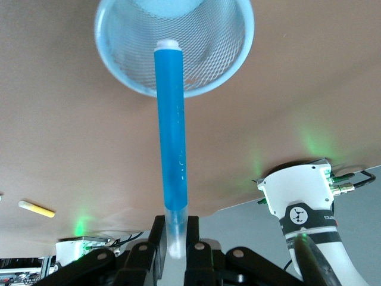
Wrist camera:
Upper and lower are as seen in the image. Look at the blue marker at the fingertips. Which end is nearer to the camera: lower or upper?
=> upper
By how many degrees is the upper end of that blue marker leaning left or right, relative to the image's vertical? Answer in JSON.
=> {"direction": "left", "degrees": 4}
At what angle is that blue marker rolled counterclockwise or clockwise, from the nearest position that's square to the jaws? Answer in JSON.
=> {"direction": "counterclockwise", "degrees": 1}
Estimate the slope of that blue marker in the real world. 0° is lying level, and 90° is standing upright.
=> 39 degrees
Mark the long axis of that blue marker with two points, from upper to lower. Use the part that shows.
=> (166, 39) and (180, 258)
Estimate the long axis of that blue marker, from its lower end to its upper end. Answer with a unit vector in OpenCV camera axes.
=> (-0.03, -0.94, -0.35)
